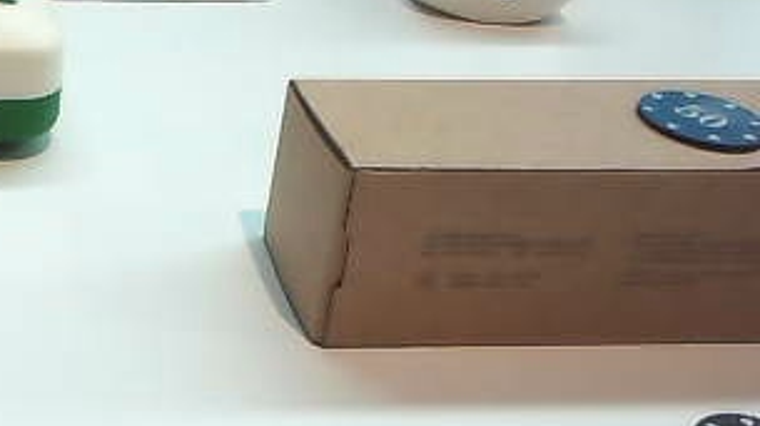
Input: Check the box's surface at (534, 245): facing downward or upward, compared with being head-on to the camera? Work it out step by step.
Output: Normal (right, down, forward): (0.34, 0.50, -0.80)
Result: Down.
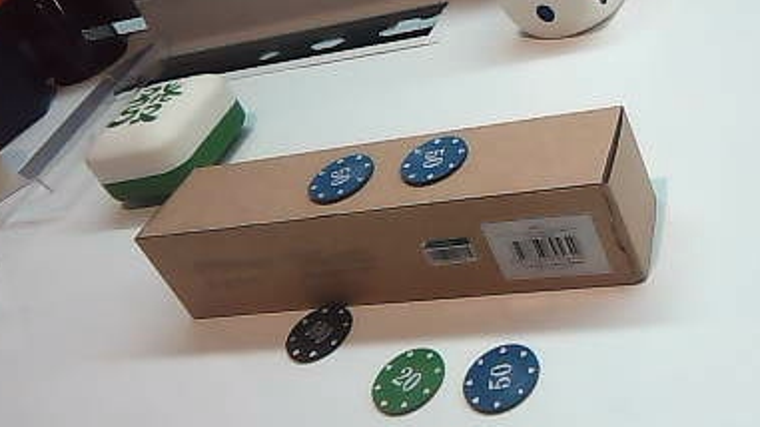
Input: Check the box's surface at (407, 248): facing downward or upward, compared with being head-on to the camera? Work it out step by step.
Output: Normal (right, down, forward): (-0.36, 0.64, -0.67)
Result: Down.
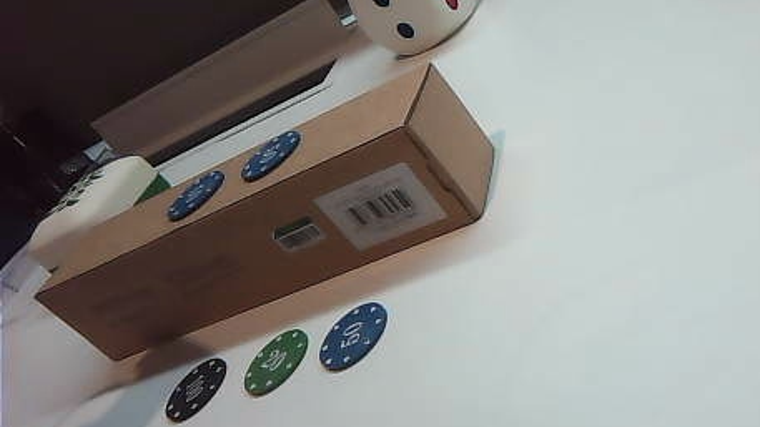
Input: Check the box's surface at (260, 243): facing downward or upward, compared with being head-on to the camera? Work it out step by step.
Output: Normal (right, down, forward): (-0.28, 0.63, -0.73)
Result: Down.
